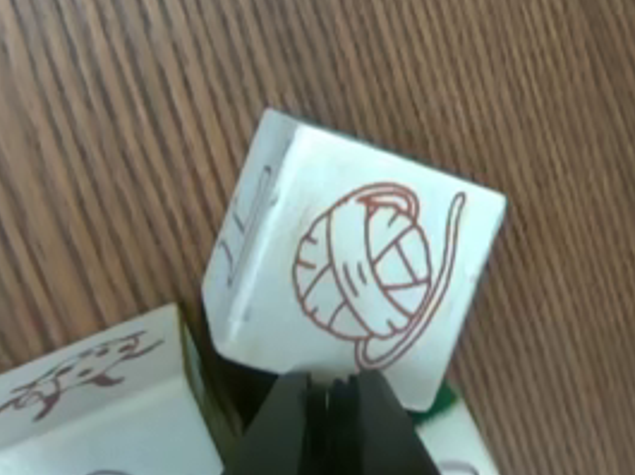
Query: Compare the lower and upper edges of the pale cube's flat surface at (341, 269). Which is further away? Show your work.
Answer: Normal (right, down, forward): x=0.15, y=0.20, z=-0.97
Result: Lower.
